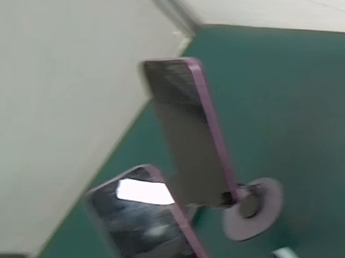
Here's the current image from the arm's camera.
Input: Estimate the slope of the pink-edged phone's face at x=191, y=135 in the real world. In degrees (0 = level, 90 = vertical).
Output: 53°.
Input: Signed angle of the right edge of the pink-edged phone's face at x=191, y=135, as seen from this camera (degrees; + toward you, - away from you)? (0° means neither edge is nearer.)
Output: 47
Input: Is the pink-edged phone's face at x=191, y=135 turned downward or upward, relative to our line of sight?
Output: Down.
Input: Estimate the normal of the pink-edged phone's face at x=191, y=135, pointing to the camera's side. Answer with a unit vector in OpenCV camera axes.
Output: [-0.72, 0.29, -0.63]
